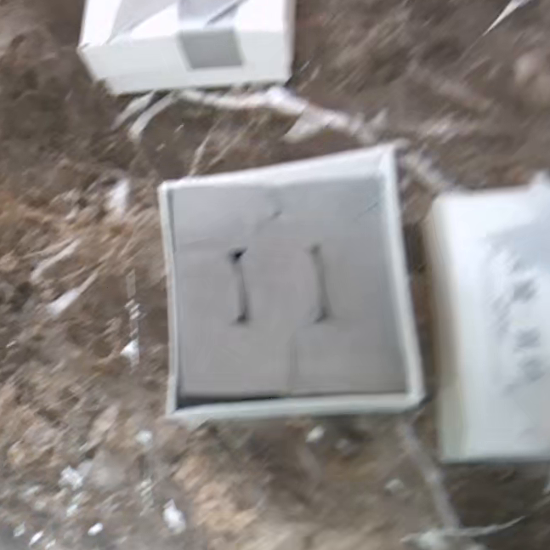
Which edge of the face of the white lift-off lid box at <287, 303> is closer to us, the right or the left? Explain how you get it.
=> Normal (right, down, forward): [0.19, -0.43, -0.88]
Result: left
